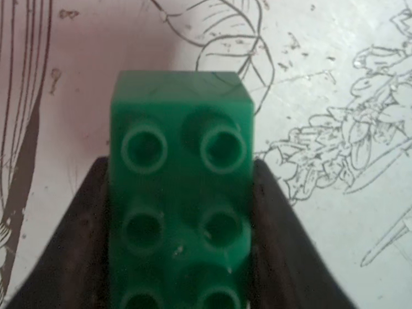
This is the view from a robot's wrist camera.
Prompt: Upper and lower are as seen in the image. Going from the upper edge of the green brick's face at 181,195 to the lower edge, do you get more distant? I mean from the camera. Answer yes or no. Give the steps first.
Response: Normal (right, down, forward): [0.06, 0.41, -0.91]
Result: Yes.

